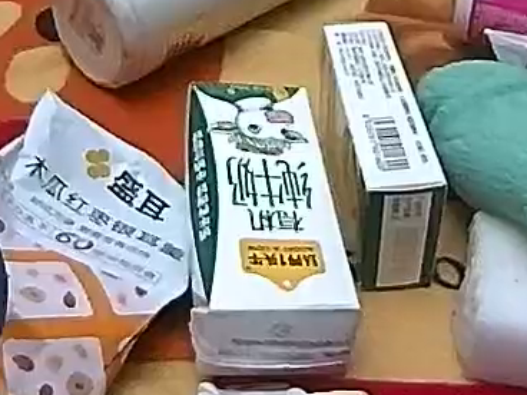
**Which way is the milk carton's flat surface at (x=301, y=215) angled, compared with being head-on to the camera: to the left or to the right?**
Right

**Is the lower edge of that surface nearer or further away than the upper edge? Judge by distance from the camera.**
Nearer

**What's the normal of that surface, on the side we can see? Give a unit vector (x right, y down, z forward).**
x=0.13, y=-0.74, z=-0.66

